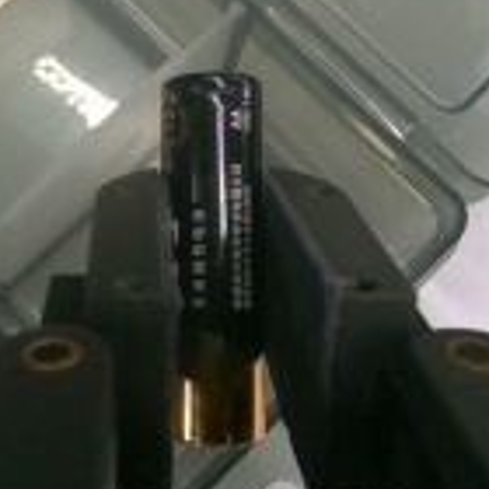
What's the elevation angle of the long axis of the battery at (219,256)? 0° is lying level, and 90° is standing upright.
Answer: 8°
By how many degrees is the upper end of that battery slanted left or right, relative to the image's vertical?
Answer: left by 1°
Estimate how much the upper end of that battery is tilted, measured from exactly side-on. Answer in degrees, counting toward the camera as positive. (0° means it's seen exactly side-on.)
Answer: 2
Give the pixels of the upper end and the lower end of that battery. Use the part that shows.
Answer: (214,73) and (224,445)
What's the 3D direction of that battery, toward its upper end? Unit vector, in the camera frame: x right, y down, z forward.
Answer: (-0.02, -1.00, -0.02)
